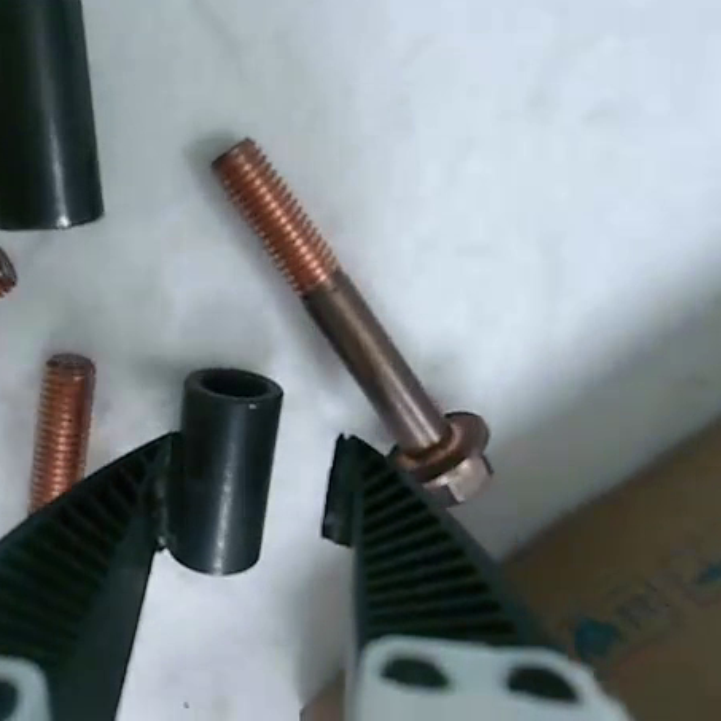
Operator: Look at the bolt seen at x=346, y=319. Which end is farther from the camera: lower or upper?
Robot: Lower
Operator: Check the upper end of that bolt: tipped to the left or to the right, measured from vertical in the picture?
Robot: Left
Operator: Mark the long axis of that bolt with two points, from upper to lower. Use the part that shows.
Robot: x=228, y=150 and x=471, y=495
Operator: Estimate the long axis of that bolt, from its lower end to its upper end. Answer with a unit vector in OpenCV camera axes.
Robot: [-0.54, -0.77, -0.33]
